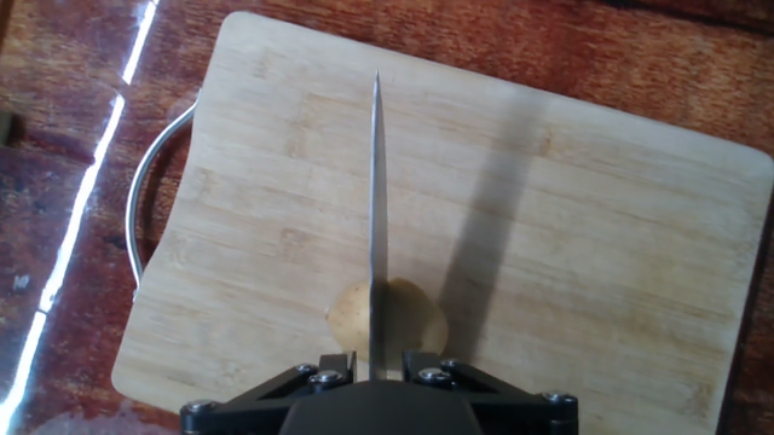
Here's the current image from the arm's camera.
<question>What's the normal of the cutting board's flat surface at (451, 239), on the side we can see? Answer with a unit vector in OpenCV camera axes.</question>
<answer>[-0.03, -0.07, -1.00]</answer>
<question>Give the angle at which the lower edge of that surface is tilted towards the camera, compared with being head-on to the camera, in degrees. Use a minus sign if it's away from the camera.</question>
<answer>2</answer>
